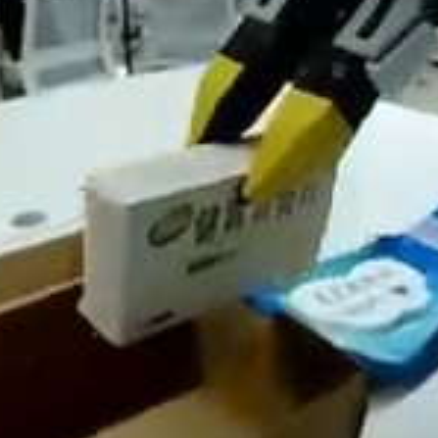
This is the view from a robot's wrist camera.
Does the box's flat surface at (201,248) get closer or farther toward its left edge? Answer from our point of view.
Closer.
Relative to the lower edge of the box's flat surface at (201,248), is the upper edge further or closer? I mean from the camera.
Closer.
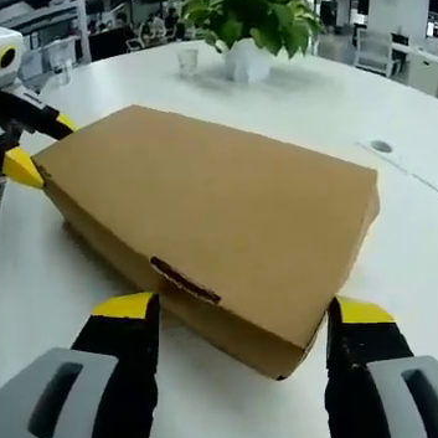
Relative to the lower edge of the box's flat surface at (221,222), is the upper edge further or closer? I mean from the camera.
Further.
